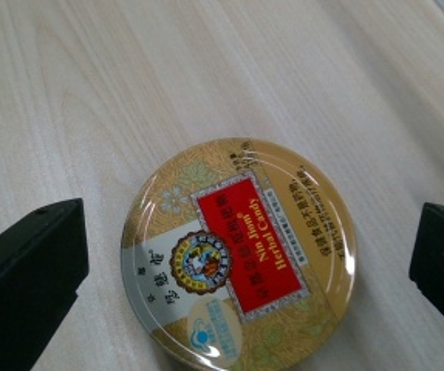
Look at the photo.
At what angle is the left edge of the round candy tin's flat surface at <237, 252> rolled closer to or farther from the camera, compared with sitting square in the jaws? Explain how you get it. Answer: Normal (right, down, forward): (-0.02, -0.28, -0.96)
Line between the fingertips: (1.00, 0.01, 0.03)
Result: 3° farther.
